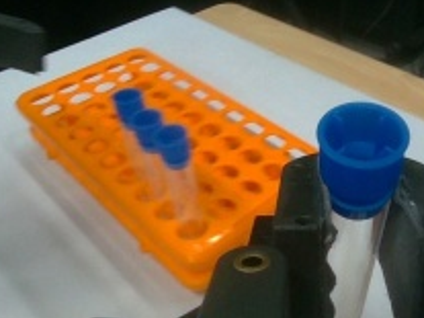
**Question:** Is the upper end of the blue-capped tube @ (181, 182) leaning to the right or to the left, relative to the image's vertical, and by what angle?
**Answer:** Left by 11 degrees

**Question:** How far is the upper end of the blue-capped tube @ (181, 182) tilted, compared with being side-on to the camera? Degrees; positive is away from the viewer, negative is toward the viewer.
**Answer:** -49

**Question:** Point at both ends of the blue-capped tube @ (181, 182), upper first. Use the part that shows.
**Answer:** (169, 125) and (192, 238)

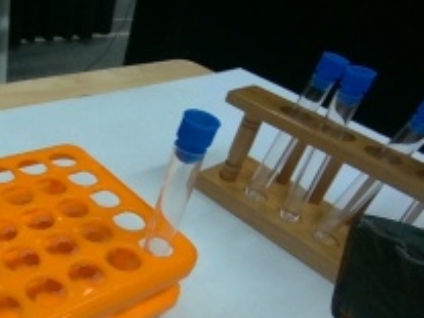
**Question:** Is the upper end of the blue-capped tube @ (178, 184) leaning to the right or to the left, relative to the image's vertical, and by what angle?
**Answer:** Right by 19 degrees

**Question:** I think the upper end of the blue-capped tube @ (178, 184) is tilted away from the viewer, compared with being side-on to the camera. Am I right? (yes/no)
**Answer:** No

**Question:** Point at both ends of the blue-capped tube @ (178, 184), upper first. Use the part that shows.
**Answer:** (204, 111) and (153, 254)

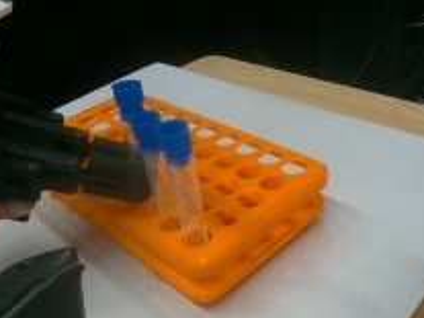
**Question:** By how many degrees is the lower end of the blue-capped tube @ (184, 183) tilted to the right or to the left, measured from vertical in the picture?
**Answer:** Right by 12 degrees

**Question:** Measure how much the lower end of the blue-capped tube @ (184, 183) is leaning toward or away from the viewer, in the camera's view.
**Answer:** Away by 39 degrees

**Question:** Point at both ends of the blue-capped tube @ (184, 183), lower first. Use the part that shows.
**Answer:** (197, 245) and (171, 119)

